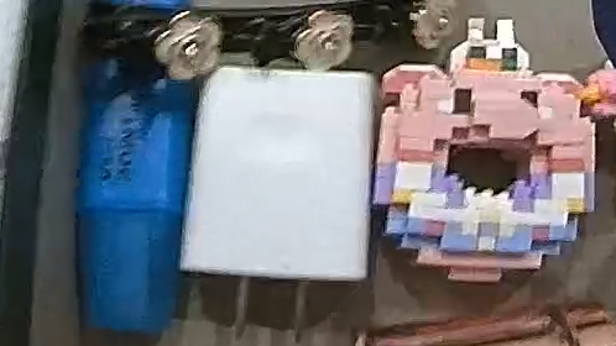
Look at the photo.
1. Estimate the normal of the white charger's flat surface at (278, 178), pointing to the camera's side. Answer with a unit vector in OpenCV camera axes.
x=-0.02, y=-0.16, z=-0.99
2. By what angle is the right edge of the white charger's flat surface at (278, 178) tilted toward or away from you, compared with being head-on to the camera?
3 deg toward
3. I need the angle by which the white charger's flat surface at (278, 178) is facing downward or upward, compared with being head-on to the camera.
9 deg up
